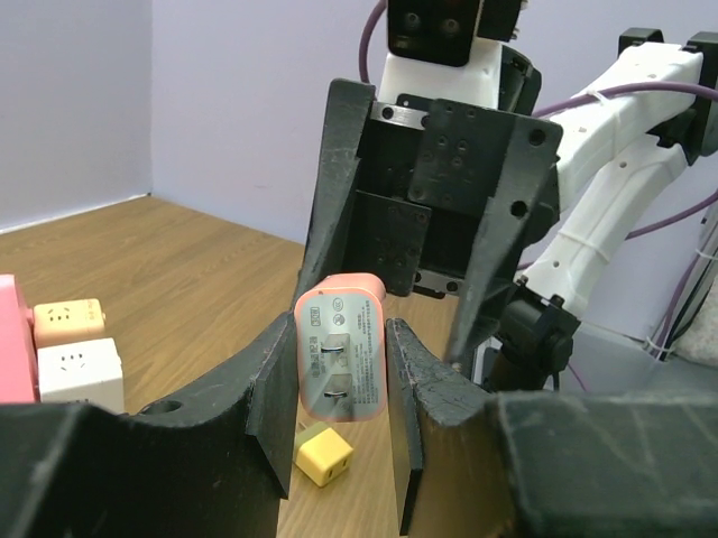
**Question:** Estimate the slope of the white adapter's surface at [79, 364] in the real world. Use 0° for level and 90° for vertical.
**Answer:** 3°.

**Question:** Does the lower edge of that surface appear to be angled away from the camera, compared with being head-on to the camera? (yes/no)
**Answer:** No.

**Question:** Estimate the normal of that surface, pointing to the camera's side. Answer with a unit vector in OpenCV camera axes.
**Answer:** (0.23, -0.86, -0.45)

